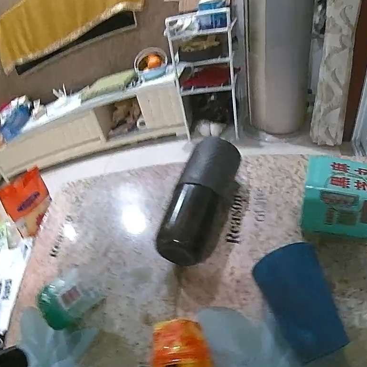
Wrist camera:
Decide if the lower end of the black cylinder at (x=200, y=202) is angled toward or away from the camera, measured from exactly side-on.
toward the camera
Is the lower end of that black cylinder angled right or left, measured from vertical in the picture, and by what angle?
18° left
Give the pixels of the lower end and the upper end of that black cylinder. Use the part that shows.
(x=181, y=265) and (x=222, y=139)
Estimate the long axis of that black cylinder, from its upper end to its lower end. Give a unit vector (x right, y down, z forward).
(-0.29, 0.81, -0.50)
